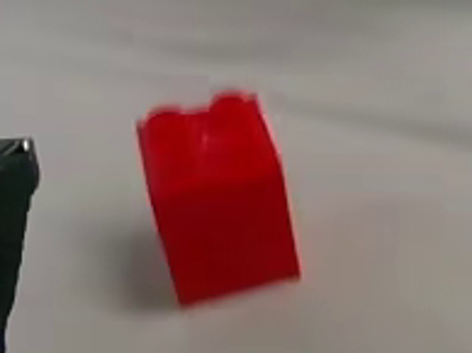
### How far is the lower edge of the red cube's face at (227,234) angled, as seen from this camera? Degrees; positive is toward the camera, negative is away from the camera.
-40

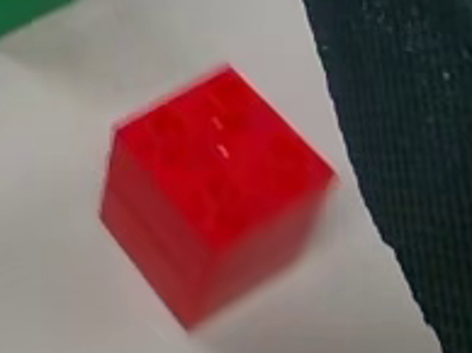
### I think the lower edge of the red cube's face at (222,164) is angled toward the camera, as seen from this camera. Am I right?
Yes.

